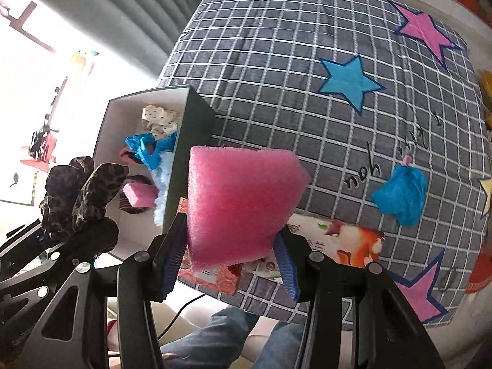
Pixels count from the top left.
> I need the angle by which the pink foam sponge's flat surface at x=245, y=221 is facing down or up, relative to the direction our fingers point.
Down by 19 deg
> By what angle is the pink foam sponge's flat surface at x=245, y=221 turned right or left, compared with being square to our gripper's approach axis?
Right by 12 deg
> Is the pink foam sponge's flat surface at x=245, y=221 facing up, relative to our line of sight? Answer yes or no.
No
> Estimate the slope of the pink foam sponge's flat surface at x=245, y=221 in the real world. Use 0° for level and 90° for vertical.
53 deg
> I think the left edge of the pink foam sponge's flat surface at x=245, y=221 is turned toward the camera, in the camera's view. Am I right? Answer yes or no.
Yes
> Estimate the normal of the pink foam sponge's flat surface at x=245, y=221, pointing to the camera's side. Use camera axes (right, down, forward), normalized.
x=0.26, y=0.62, z=-0.74
